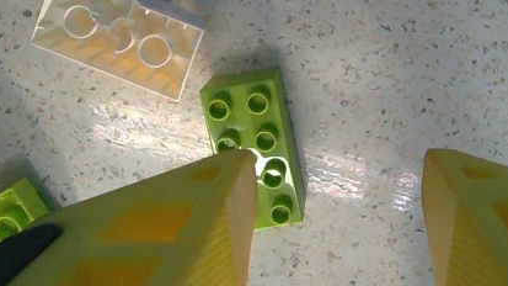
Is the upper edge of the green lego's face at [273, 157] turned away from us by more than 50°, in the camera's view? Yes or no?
no
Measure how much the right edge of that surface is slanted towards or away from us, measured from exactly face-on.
towards us by 8°
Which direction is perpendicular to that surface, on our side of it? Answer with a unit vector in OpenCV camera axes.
[-0.17, 0.41, -0.90]
